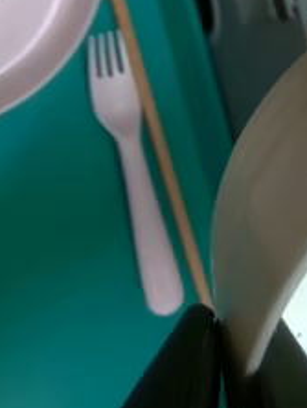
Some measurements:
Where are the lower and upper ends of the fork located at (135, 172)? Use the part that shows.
(169, 313) and (101, 33)
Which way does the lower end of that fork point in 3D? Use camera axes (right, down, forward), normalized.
[0.24, 0.94, 0.23]
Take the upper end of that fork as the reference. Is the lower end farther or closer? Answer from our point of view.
farther
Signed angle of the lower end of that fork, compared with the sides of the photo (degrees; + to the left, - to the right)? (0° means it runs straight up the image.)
-14
